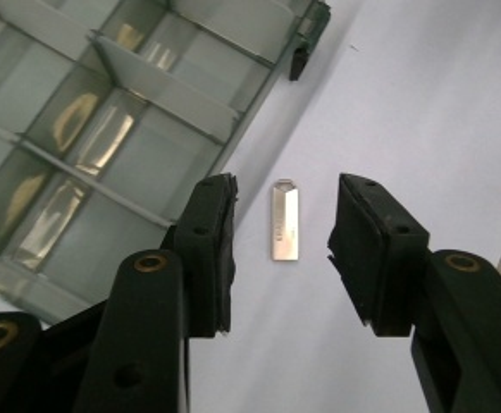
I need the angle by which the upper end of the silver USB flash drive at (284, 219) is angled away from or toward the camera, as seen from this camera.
Away from the camera by 6 degrees.
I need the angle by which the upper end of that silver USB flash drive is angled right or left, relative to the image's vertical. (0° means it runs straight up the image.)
0 degrees.
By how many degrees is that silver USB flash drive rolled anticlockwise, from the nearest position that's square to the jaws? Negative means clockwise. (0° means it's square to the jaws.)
-1
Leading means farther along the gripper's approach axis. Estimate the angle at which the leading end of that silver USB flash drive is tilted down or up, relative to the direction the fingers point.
Up by 65 degrees.
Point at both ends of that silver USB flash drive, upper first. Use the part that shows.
(285, 179) and (284, 259)
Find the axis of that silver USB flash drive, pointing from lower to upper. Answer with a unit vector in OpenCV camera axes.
(0.02, -0.99, 0.13)
